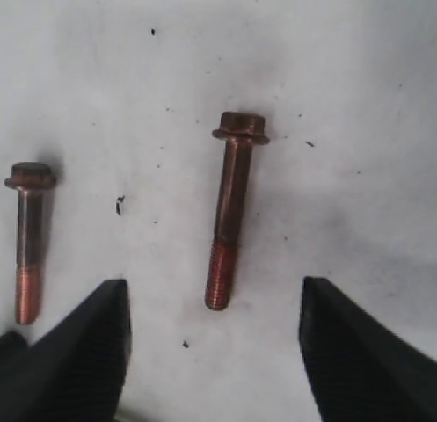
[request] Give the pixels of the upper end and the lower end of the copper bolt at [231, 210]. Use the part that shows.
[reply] [245, 112] and [216, 311]
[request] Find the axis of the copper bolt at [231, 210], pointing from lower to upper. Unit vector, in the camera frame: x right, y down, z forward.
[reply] (0.13, -0.96, -0.26)
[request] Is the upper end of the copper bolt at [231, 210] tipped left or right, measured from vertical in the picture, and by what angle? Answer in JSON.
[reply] {"direction": "right", "degrees": 8}
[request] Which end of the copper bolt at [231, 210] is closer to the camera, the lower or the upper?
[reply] upper
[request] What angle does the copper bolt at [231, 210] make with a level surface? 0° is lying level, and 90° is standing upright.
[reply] 3°
